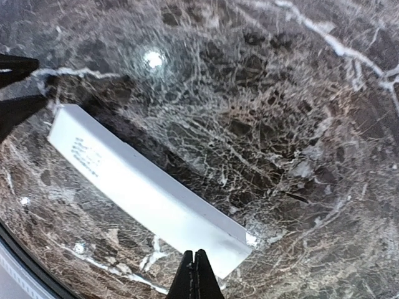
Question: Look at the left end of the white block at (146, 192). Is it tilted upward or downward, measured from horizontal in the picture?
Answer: up

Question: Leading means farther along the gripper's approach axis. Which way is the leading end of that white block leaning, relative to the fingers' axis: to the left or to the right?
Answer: left

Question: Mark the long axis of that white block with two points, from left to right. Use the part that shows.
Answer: (54, 115) and (246, 259)

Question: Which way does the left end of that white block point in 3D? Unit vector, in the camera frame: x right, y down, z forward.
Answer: (-0.82, -0.57, 0.06)

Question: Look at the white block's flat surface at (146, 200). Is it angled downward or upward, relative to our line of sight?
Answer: down

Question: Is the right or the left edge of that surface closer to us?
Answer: right

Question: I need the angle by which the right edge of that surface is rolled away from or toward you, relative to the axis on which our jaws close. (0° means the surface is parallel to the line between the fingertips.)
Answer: 11° toward

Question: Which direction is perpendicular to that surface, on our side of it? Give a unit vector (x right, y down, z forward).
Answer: (-0.17, 0.12, -0.98)

